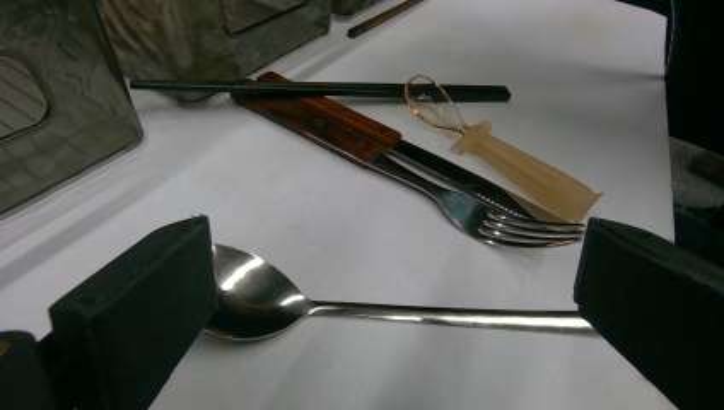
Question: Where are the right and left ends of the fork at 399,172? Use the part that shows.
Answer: 564,265 and 240,82

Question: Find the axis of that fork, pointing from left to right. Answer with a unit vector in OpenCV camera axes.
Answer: x=0.82, y=0.50, z=-0.28

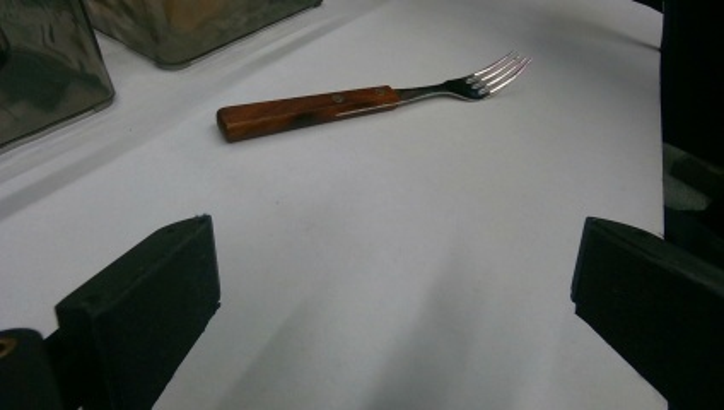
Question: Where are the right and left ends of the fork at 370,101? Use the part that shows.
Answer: 531,76 and 218,125

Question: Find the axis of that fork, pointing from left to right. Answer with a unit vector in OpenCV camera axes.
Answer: x=0.84, y=-0.26, z=0.48

